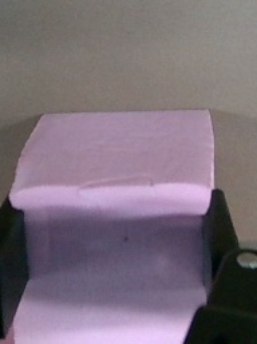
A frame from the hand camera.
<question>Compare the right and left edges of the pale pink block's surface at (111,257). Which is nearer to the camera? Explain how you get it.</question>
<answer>Normal (right, down, forward): (-0.09, 0.44, -0.89)
Result: The right edge</answer>
